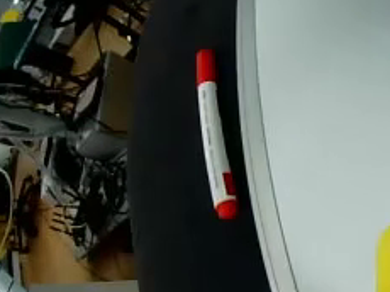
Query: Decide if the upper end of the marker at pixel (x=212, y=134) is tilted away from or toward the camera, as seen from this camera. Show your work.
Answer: Ends: upper (x=204, y=49); lower (x=229, y=219)
Axis, lower to upper (right, down, forward): x=-0.16, y=-0.83, z=0.54
Result: away
